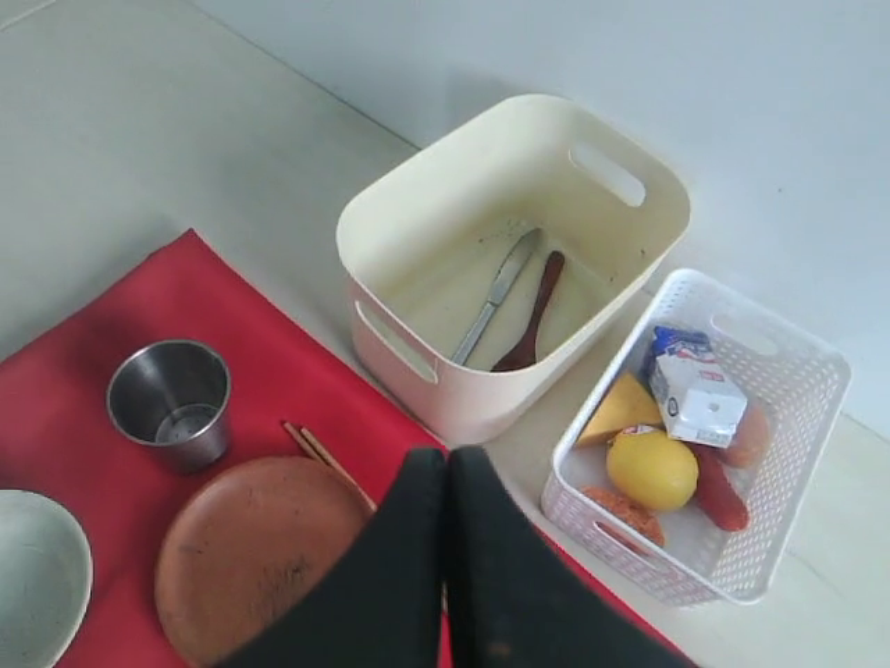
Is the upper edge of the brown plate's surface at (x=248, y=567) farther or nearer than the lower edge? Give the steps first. Normal (right, down, forward): (0.09, -0.49, -0.87)
Result: farther
